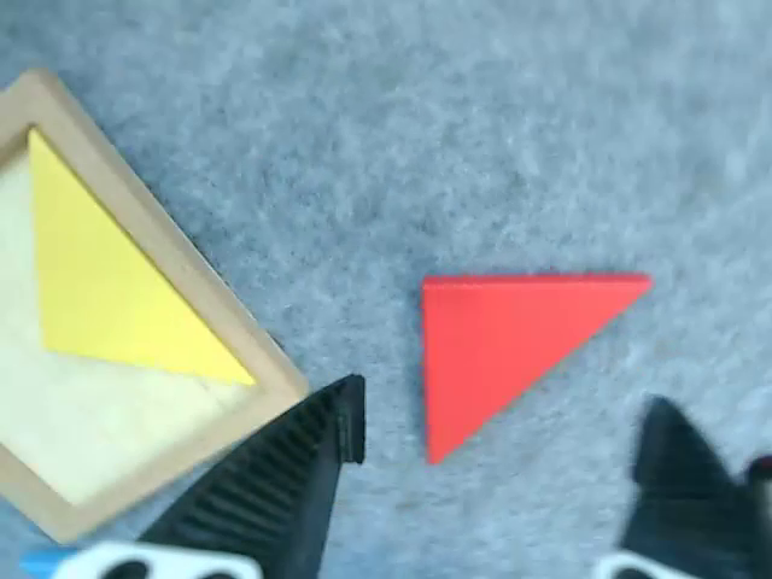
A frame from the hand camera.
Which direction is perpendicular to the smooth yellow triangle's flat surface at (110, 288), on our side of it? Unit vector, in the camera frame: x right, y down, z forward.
(-0.06, 0.36, -0.93)
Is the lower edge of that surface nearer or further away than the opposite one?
further away
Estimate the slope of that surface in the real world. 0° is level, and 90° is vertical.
1 deg
